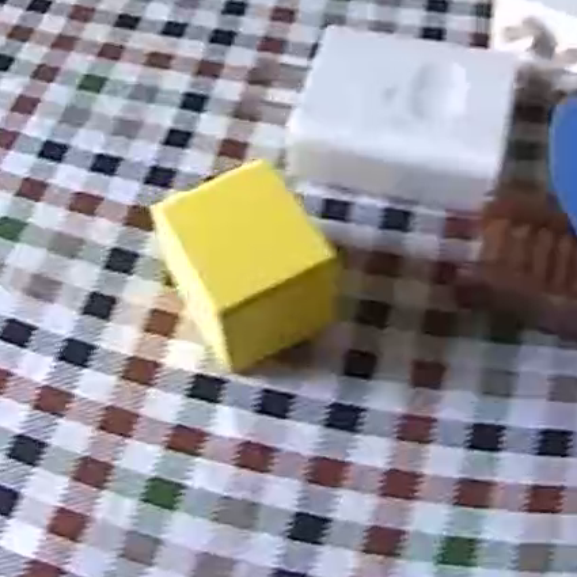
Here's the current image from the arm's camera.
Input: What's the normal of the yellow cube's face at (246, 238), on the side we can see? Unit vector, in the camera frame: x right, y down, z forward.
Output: x=-0.07, y=-0.46, z=-0.88
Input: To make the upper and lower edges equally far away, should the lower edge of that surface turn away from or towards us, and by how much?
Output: Turn it 31° away from us.
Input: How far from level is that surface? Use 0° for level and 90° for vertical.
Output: 3°.
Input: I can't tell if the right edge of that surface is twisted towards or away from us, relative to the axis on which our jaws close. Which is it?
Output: Towards us.
